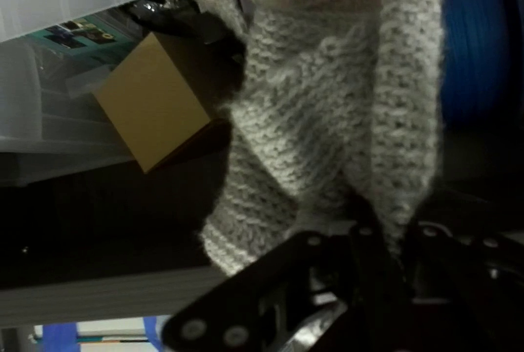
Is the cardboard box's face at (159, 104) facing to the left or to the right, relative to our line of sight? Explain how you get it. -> Normal (right, down, forward): (-0.43, 0.16, -0.89)
Result: to the left
